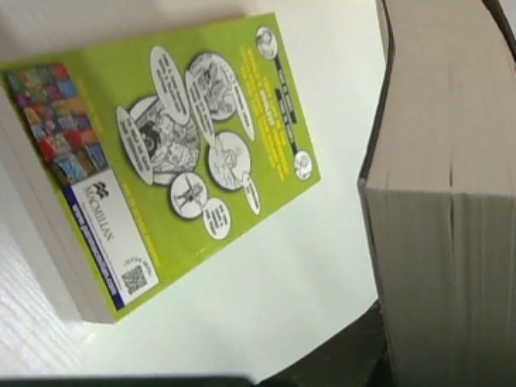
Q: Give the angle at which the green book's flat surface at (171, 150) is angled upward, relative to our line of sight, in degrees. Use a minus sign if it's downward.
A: 6
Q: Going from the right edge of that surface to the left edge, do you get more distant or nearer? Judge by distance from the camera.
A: Nearer.
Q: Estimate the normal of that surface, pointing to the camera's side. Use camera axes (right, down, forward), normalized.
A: x=0.75, y=-0.04, z=-0.65
